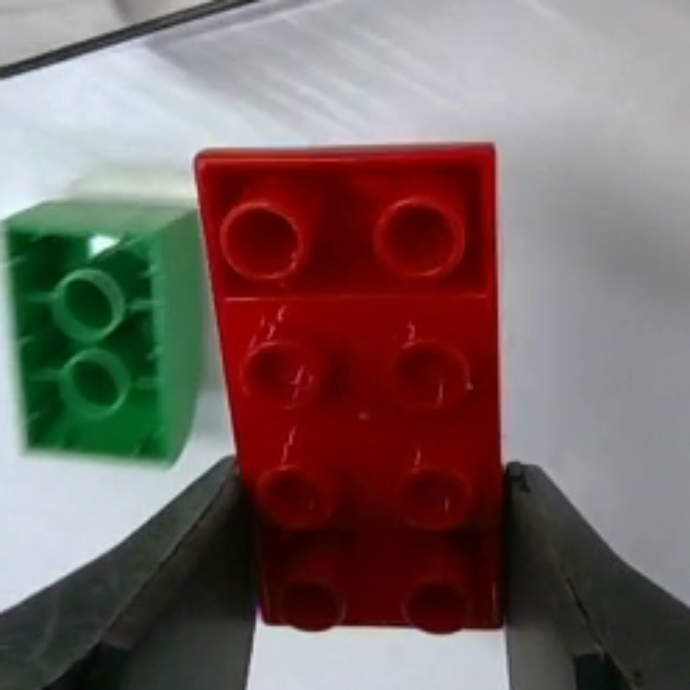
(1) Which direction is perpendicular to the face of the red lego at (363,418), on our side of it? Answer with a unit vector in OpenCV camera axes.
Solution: [-0.10, 0.34, -0.93]
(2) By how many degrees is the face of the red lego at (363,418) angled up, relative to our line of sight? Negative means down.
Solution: -24
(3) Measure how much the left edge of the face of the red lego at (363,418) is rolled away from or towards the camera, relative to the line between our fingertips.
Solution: 2 deg away
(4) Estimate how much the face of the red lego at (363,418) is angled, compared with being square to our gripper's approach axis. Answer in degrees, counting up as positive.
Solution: 30
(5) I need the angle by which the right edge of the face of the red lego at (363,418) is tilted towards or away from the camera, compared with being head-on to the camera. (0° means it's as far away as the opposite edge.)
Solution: 5 deg towards
